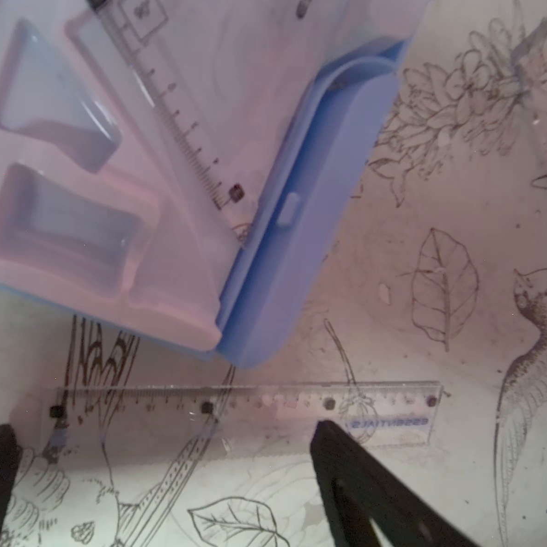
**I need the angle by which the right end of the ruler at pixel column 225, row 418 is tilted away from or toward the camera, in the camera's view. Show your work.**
Ends: right column 449, row 409; left column 38, row 426
Axis, left to right (right, down, forward): (0.84, 0.06, 0.53)
Result: 32° away

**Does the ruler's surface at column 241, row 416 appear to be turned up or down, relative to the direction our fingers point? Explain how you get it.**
Normal (right, down, forward): (0.51, 0.21, -0.83)
Fingers: (-0.28, -0.47, 0.84)
Result: up

